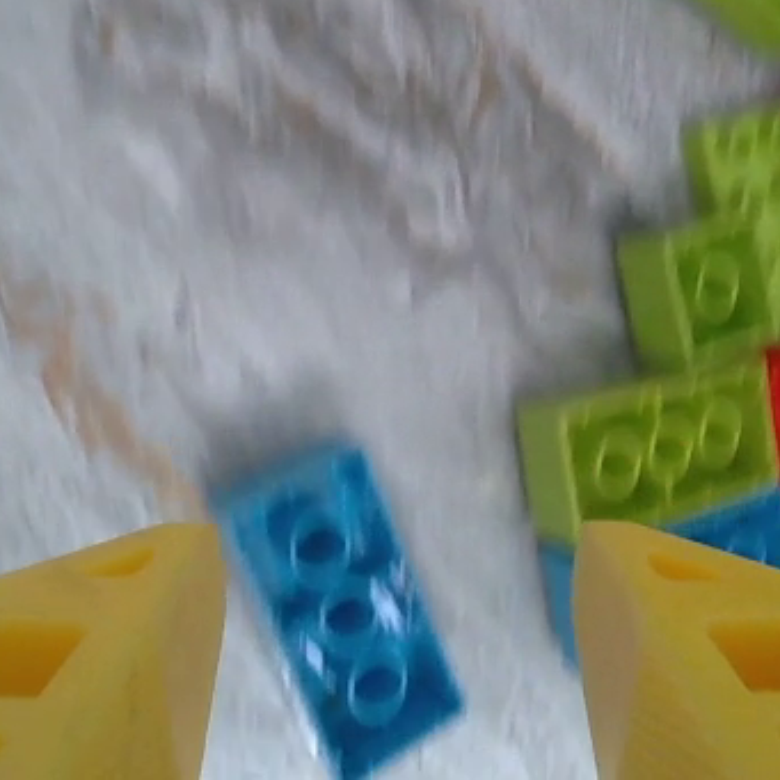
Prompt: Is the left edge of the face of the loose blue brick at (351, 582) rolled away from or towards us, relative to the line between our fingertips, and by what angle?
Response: Towards us by 22°

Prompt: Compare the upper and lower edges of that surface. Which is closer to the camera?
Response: The upper edge

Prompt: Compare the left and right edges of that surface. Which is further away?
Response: The right edge

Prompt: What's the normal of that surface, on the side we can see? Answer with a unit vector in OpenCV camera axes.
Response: x=0.37, y=0.12, z=-0.92

